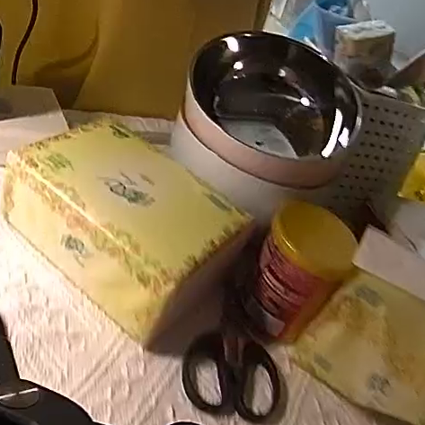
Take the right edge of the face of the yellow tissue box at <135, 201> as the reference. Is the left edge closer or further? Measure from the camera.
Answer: closer
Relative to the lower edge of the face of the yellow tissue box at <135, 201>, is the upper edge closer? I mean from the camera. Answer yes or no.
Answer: no
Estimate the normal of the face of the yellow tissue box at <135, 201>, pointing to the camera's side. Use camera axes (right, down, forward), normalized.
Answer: (0.36, -0.74, -0.57)
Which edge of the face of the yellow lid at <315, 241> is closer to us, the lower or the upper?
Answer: lower
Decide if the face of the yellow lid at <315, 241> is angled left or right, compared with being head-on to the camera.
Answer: right
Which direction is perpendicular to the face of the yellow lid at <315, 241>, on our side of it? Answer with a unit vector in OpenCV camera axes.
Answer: (0.31, -0.71, -0.63)
